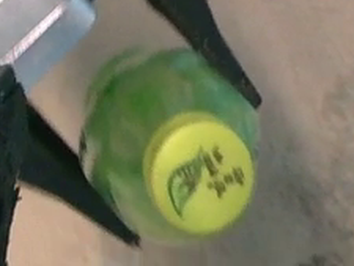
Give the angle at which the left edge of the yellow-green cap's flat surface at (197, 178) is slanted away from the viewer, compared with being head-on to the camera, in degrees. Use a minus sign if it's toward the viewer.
-12
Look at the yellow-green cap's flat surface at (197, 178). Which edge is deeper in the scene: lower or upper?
Lower
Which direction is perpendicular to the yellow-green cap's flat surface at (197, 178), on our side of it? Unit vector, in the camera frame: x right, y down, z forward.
x=0.17, y=0.14, z=-0.98
